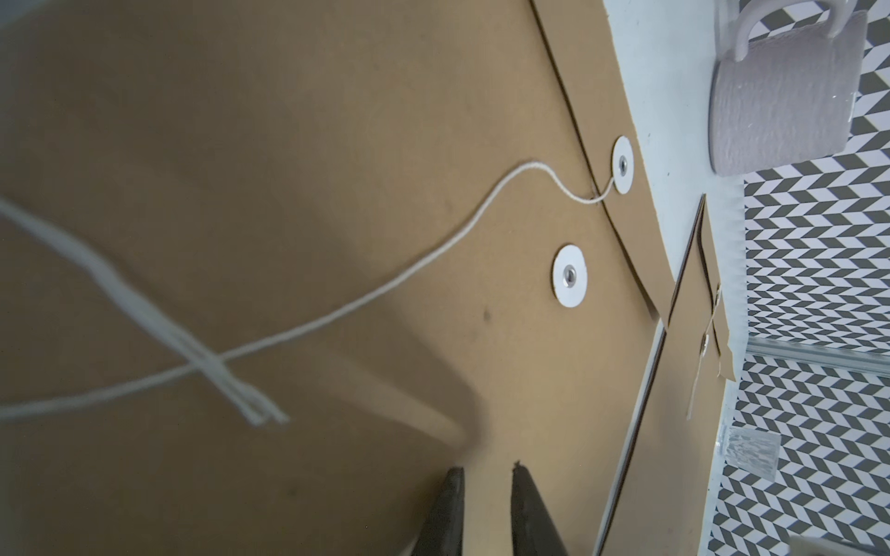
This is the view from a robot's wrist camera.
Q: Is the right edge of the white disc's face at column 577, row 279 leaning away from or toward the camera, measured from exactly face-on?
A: Away from the camera
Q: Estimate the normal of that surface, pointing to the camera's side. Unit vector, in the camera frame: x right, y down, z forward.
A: (0.63, 0.06, -0.78)
